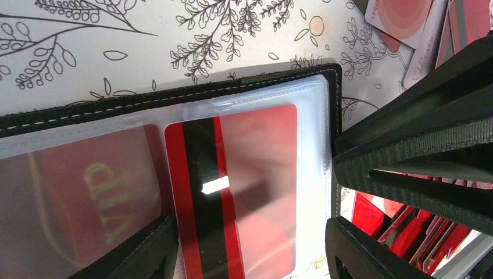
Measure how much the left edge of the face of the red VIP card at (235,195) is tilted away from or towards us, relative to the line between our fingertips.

towards by 31 degrees

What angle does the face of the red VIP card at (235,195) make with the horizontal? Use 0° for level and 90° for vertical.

1 degree

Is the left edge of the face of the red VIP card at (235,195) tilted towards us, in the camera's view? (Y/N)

Y

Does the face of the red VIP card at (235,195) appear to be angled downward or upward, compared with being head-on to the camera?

down

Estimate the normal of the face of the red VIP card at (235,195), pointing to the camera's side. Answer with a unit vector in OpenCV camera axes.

x=0.50, y=0.22, z=-0.84

